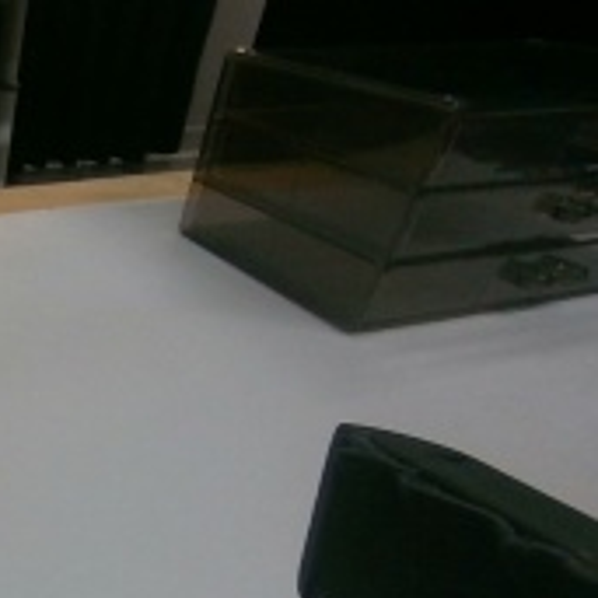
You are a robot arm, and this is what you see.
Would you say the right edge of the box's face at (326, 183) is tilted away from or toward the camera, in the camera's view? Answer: Toward the camera
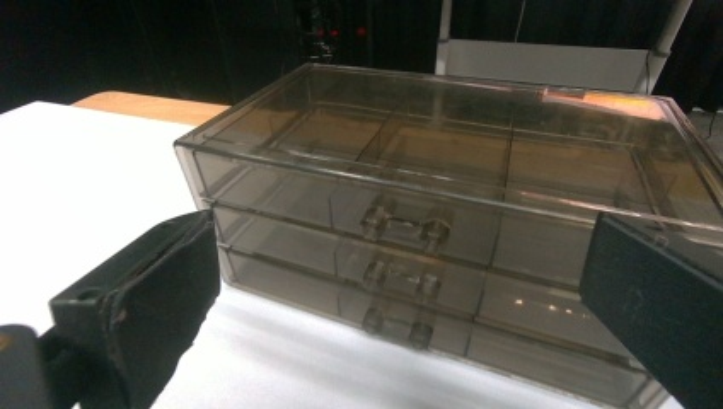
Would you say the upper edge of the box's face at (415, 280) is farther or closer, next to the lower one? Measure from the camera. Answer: Closer
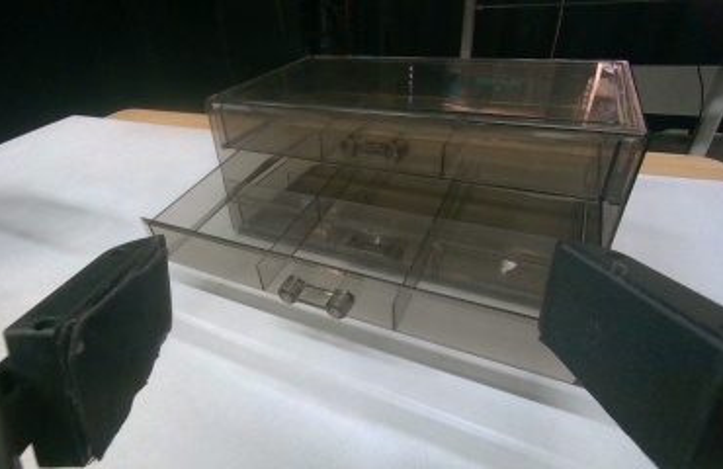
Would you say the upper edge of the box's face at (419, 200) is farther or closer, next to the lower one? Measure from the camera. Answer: Closer
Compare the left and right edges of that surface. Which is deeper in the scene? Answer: The left edge
